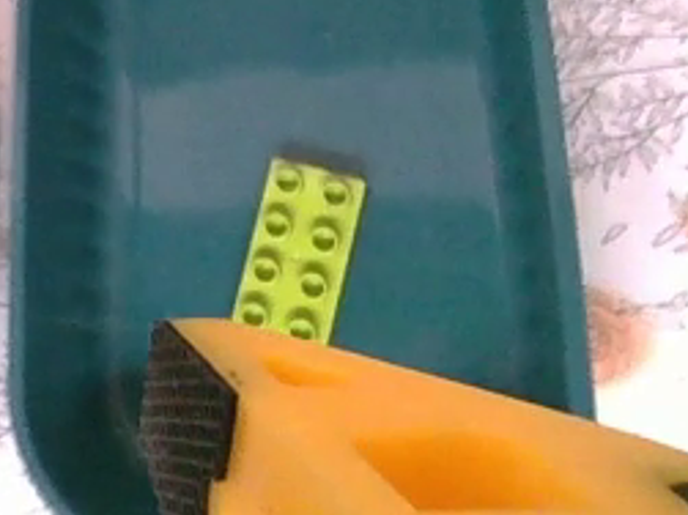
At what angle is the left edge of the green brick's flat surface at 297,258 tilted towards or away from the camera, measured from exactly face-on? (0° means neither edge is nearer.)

Away from the camera by 9 degrees

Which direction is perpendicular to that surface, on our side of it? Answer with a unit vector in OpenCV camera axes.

[-0.13, -0.02, -0.99]

